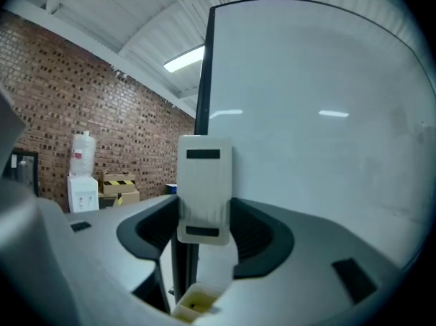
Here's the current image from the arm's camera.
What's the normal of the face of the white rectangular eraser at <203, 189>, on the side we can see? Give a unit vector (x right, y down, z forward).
[-0.02, 0.06, -1.00]
